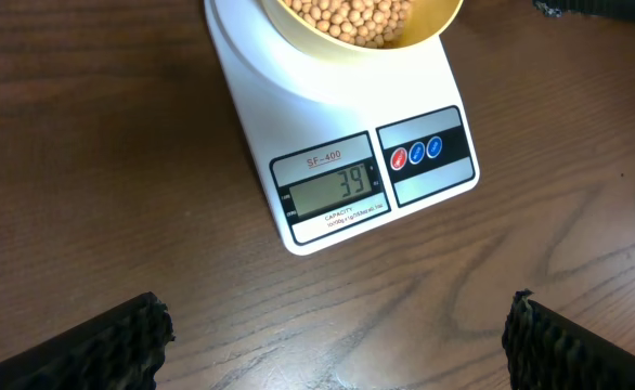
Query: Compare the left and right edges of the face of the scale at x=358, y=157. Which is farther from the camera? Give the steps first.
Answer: Normal (right, down, forward): x=0.25, y=-0.01, z=-0.97
Result: The right edge.
